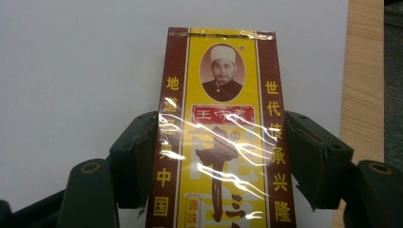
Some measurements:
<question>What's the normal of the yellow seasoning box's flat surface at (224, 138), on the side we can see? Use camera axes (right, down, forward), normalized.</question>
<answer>x=0.01, y=-0.34, z=-0.94</answer>
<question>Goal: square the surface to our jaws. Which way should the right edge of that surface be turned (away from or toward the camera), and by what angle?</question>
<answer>0 degrees</answer>
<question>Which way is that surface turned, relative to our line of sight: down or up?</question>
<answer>up</answer>
